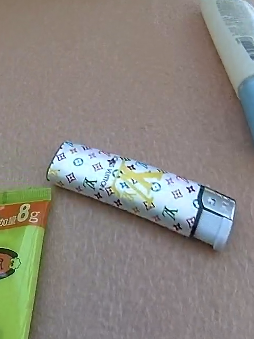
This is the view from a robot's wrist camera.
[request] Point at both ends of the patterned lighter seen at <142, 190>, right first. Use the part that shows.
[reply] <232, 229> and <49, 160>
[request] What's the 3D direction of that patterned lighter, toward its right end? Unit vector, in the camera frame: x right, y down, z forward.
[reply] (0.92, 0.28, -0.28)
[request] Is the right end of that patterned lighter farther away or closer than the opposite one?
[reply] Closer.
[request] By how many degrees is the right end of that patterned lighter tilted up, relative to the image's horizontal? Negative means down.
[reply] -21
